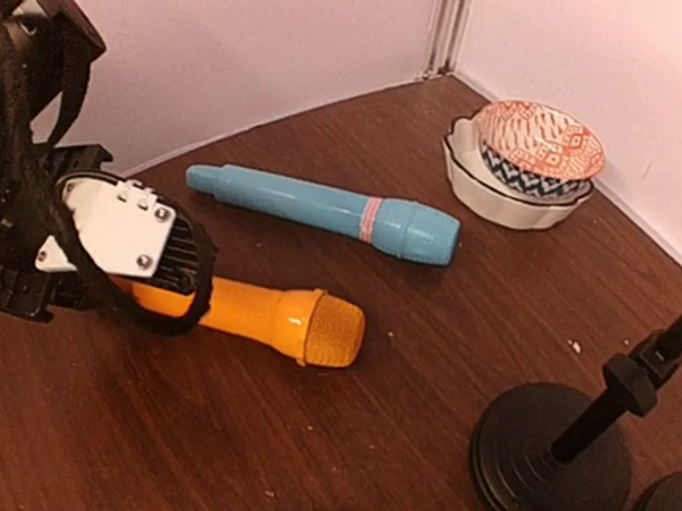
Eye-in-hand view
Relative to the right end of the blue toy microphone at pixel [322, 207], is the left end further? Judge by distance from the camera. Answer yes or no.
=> Yes.
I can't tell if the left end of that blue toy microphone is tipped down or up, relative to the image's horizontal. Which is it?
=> Up.
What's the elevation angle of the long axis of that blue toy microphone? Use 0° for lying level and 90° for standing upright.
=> 4 deg.
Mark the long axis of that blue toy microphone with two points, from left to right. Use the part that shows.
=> [186, 175] and [456, 244]
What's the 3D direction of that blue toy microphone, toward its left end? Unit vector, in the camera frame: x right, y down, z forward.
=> [-0.92, -0.27, 0.29]
